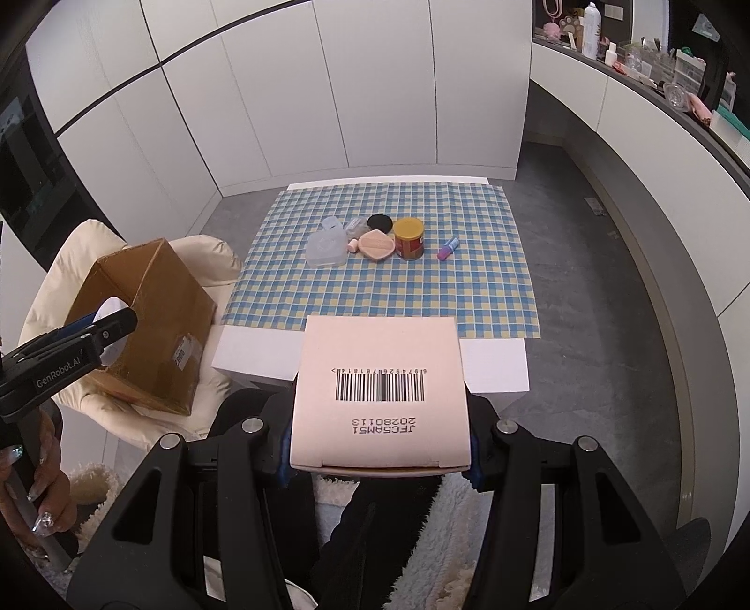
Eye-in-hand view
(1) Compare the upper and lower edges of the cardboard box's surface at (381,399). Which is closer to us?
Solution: Lower
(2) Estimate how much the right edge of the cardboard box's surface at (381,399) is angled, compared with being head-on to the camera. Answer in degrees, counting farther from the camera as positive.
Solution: 1
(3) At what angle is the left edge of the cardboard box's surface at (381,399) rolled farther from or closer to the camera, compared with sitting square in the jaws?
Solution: 0°
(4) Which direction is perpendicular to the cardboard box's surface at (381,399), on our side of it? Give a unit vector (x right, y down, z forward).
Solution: [0.00, -0.56, -0.83]
